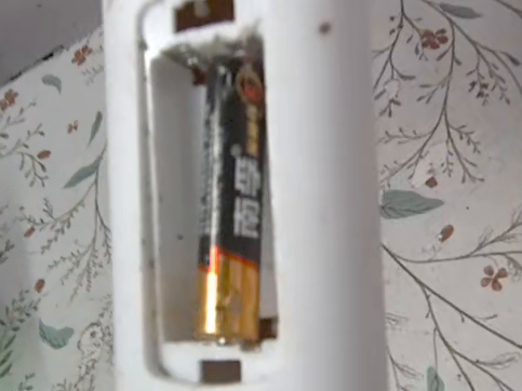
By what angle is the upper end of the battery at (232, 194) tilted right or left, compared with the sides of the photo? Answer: right by 1°
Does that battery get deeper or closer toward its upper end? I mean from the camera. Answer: deeper
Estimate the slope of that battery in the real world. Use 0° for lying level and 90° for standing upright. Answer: 24°
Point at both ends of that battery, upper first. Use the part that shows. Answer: (235, 37) and (229, 345)
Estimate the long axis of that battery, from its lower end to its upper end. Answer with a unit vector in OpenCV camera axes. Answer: (0.02, -0.97, 0.23)
